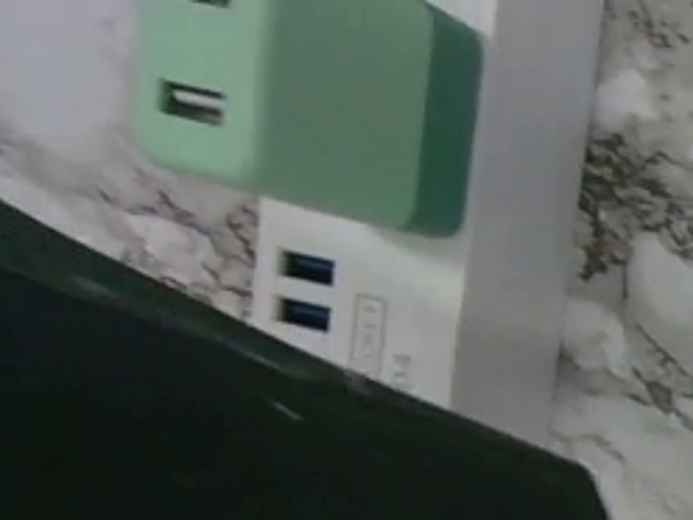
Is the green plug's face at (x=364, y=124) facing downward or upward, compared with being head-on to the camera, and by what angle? 6° down.
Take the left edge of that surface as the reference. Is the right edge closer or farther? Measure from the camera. Farther.
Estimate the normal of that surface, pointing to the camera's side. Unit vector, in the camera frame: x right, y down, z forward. [0.69, 0.11, -0.72]
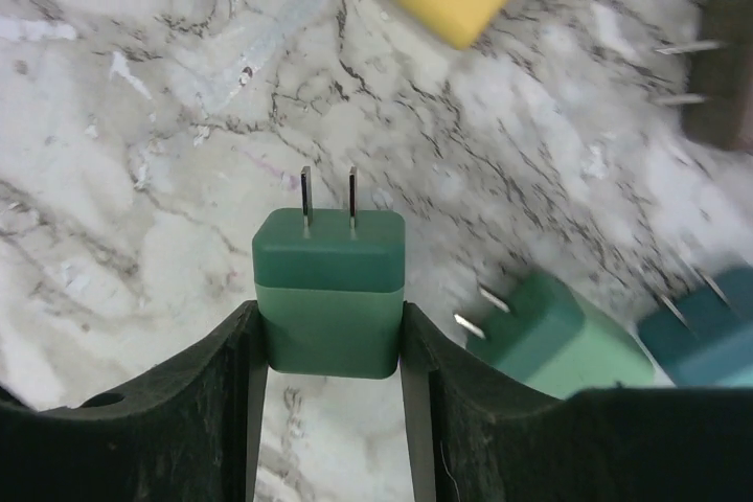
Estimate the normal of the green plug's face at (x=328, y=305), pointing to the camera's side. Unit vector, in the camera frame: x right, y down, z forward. [-0.04, 0.41, -0.91]
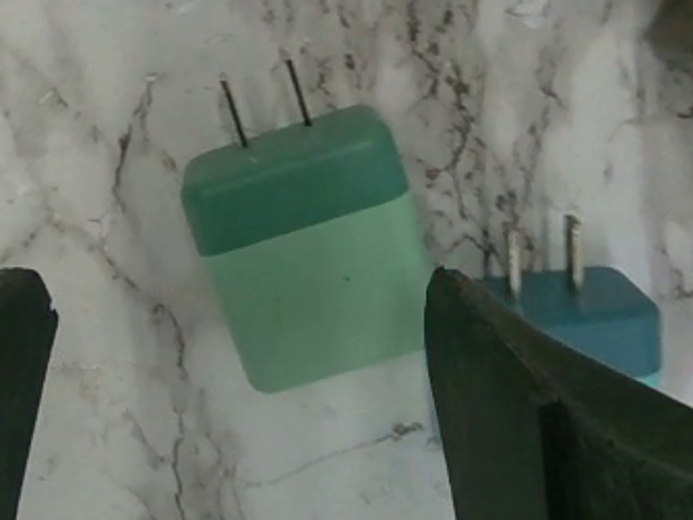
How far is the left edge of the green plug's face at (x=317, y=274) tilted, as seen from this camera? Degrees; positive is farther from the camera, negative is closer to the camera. -5
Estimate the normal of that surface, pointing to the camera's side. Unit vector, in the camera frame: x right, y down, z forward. [0.11, 0.37, -0.92]
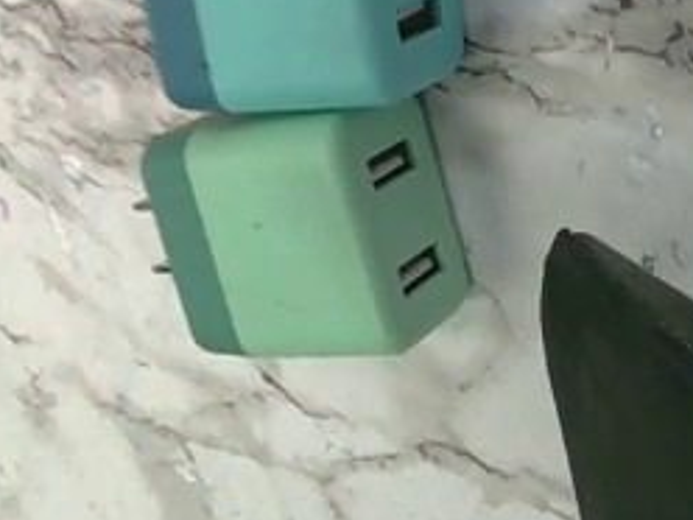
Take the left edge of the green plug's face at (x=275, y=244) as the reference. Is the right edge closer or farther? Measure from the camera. Closer.
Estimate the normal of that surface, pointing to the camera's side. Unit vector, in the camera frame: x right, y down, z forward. [-0.54, 0.37, -0.75]
